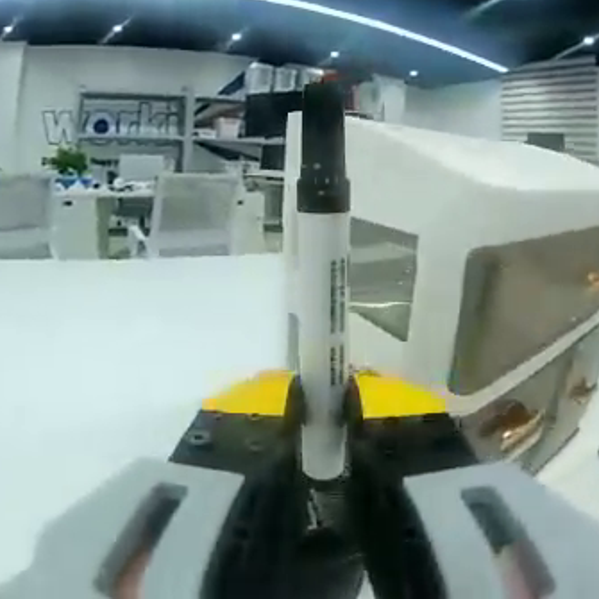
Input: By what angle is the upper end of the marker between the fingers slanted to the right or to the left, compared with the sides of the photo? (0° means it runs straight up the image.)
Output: 1 degree to the right
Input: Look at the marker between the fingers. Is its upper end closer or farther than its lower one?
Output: Closer
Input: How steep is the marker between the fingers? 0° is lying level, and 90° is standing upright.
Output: 88 degrees
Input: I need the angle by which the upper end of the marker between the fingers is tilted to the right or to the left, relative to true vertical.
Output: 2 degrees to the left
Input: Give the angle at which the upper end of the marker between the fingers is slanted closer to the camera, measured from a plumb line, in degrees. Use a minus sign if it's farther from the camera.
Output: -1
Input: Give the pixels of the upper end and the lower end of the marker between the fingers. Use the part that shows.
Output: (324, 83) and (321, 483)
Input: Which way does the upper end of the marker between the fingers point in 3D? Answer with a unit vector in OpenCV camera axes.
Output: x=0.00, y=-0.94, z=-0.33
